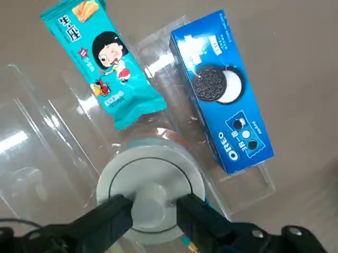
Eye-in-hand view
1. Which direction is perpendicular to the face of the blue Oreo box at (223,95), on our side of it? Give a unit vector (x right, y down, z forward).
[0.02, 0.14, -0.99]
